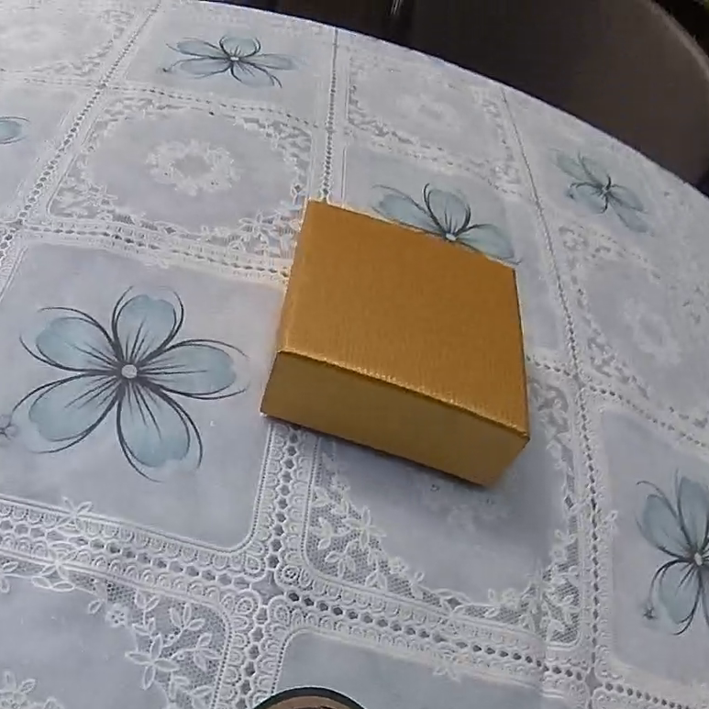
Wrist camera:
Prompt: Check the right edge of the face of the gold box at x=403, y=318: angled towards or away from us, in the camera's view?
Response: away from us

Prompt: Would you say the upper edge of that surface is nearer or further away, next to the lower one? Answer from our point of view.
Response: further away

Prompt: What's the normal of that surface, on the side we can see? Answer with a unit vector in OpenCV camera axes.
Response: x=0.29, y=-0.62, z=-0.72

